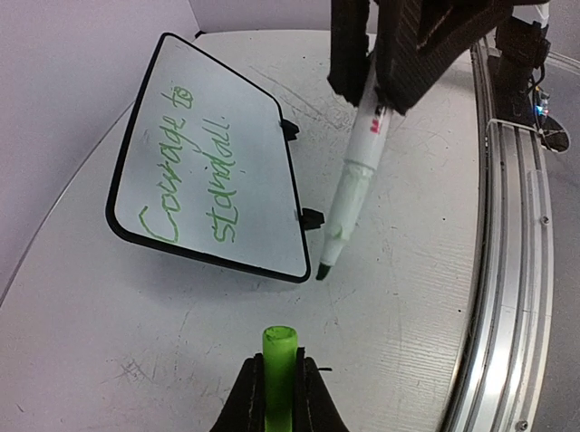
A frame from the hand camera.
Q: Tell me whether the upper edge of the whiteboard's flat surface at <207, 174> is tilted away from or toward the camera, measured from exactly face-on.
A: away
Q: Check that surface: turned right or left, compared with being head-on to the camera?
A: right
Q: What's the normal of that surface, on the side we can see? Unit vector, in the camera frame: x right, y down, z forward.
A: (0.72, -0.44, -0.54)
